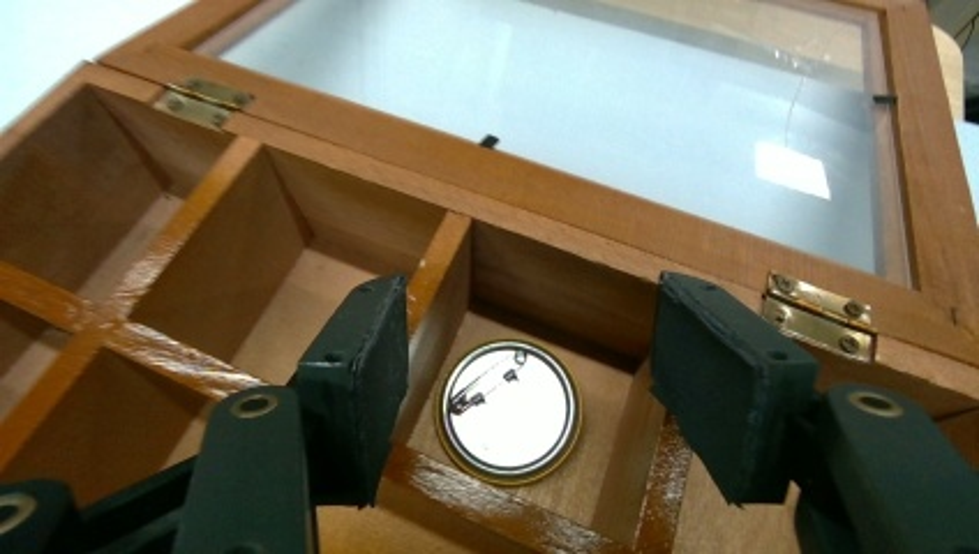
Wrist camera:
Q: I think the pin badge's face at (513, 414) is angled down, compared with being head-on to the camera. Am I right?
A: nope
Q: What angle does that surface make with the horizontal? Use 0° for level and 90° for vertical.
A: 1°
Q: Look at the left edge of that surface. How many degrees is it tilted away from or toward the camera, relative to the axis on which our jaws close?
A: 2° away from the camera
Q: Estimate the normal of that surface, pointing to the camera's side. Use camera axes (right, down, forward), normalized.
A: x=-0.02, y=-0.46, z=-0.89
